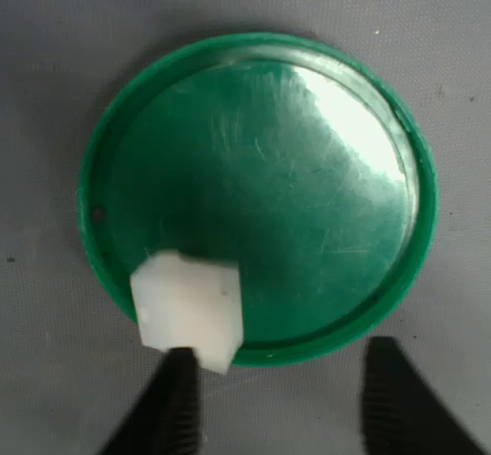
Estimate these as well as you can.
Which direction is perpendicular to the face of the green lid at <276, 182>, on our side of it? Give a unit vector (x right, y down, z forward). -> (0.01, 0.41, -0.91)
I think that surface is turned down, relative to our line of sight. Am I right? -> yep
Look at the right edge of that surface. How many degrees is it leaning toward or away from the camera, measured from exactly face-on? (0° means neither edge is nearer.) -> 3° away from the camera
